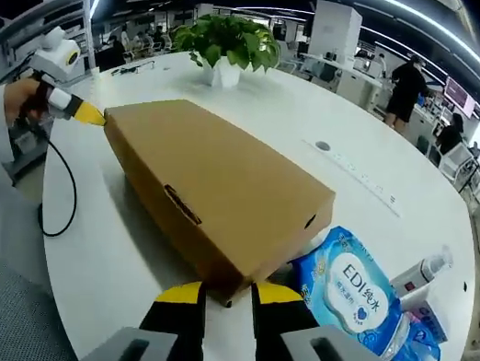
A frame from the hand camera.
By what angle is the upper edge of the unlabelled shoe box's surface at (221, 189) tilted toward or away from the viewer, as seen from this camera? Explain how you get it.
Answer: Normal (right, down, forward): x=0.22, y=-0.78, z=-0.58
Result: away from the viewer by 50 deg
